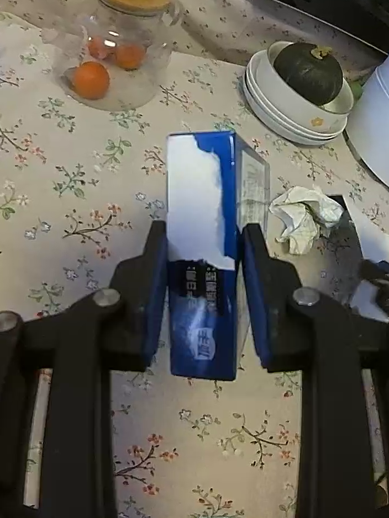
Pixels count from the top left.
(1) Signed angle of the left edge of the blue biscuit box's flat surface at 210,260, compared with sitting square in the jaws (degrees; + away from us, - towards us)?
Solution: 13
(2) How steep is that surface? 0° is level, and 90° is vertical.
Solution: 48 degrees
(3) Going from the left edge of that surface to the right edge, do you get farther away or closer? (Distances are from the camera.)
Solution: closer
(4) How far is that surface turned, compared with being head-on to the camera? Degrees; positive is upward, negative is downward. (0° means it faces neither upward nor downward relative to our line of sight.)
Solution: -9
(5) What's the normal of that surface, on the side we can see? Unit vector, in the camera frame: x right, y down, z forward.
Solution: x=-0.24, y=0.15, z=-0.96
